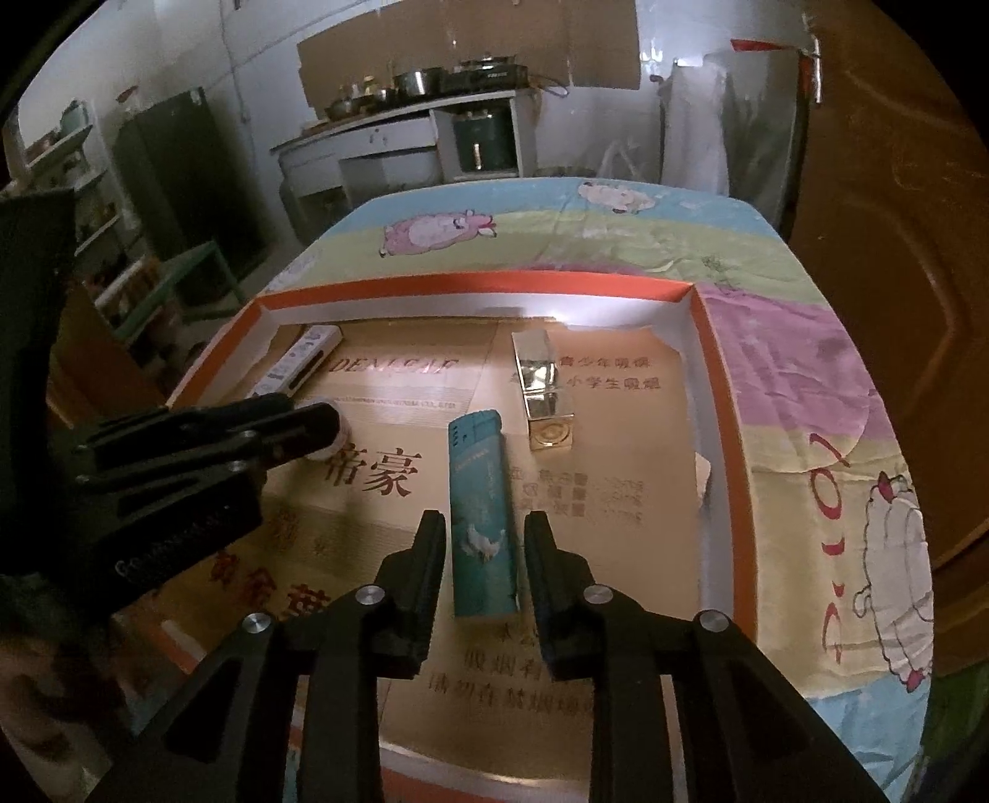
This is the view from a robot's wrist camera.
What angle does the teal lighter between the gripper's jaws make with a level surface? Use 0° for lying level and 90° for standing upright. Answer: 4 deg
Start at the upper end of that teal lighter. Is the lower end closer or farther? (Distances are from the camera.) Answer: closer
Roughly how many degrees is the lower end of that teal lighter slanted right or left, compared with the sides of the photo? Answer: right by 3 deg
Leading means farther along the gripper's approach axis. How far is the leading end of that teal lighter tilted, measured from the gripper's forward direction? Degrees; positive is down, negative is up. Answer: -40
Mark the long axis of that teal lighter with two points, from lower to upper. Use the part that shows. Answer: (x=487, y=619) and (x=476, y=410)
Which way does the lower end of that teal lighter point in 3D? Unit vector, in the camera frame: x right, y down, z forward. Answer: [0.07, 0.78, -0.62]
